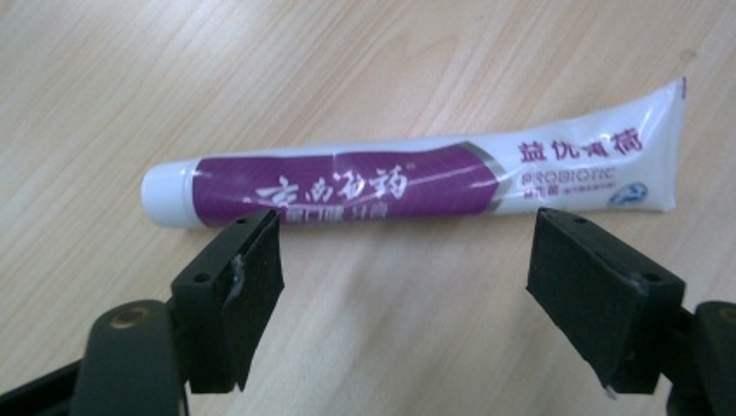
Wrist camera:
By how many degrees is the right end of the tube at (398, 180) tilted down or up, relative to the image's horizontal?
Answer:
4° up
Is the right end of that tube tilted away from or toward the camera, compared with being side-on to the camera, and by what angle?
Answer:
4° toward the camera
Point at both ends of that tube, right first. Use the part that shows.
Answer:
(687, 160) and (141, 198)
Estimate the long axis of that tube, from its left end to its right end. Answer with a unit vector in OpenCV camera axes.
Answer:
[0.99, -0.06, -0.13]
